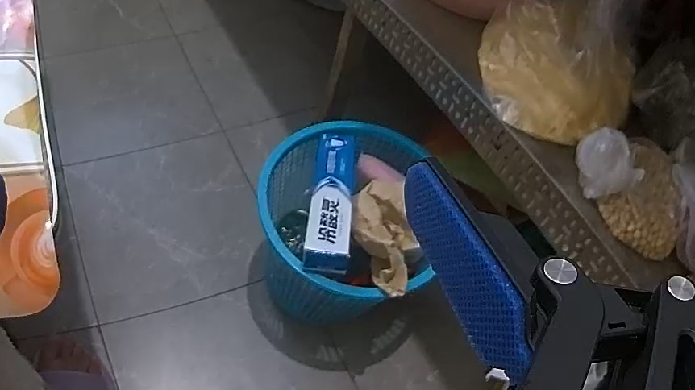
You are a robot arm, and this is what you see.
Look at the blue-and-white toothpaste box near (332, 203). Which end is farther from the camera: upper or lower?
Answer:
upper
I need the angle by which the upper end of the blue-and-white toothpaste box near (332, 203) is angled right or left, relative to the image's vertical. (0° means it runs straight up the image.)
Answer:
6° right
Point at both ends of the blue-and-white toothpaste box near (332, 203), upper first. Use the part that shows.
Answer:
(338, 133) and (324, 273)
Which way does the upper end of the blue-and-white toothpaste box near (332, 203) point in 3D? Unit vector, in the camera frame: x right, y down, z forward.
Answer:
x=0.03, y=-0.70, z=0.72
